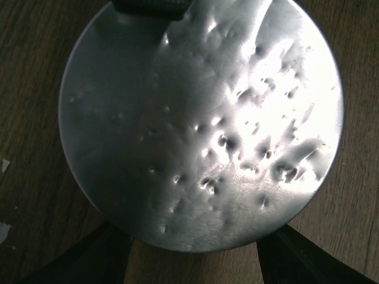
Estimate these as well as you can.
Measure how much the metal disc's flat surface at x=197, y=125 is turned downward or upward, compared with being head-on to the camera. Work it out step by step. Normal (right, down, forward): (0.00, 0.08, -1.00)
Result: 0°
